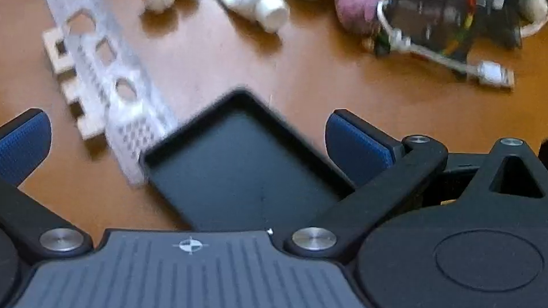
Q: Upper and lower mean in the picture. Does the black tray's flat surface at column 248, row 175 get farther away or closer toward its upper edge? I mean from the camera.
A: Farther away
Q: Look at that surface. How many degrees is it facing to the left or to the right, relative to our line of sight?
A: To the right by 5 degrees
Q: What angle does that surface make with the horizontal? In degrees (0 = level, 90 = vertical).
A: 2 degrees
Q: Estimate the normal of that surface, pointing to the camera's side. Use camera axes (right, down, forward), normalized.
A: x=0.13, y=-0.46, z=-0.88
